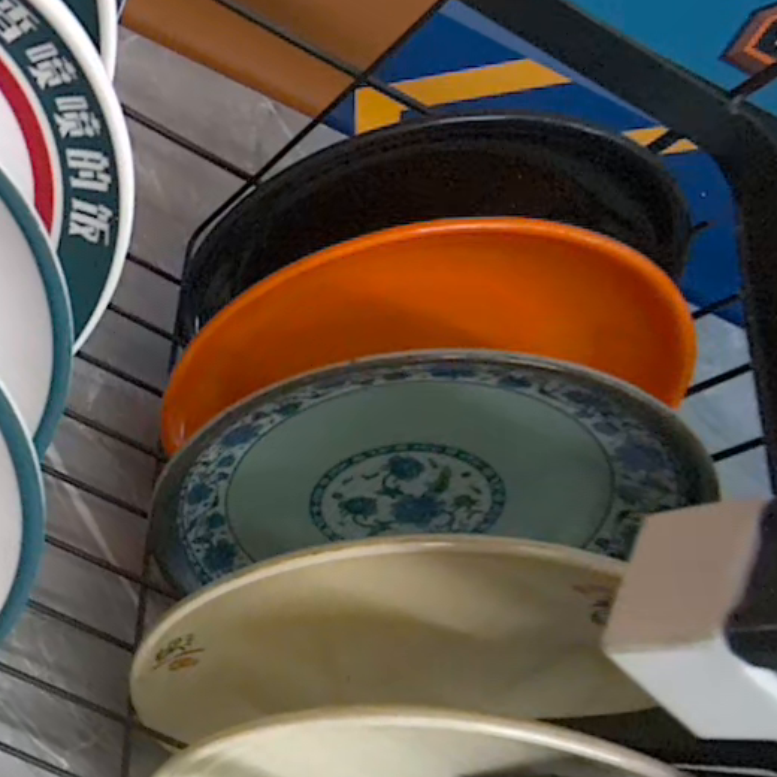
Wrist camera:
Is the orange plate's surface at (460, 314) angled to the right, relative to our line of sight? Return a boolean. True
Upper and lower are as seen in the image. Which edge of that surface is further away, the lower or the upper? Lower.
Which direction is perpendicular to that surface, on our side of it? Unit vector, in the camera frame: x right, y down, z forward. (0.20, 0.64, -0.74)
